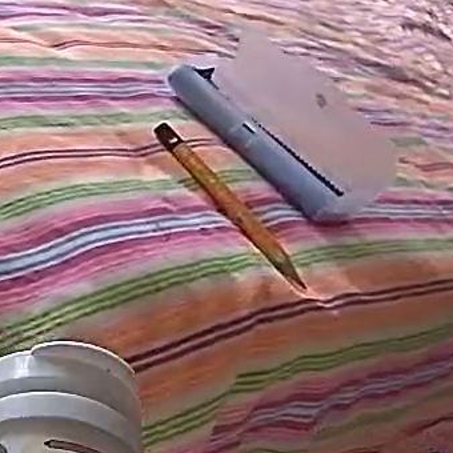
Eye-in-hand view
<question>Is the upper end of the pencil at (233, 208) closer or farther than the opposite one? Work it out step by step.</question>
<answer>Ends: upper (156, 127); lower (307, 292)
Axis, lower to upper (right, down, forward): x=-0.58, y=-0.66, z=0.48
Result: farther</answer>
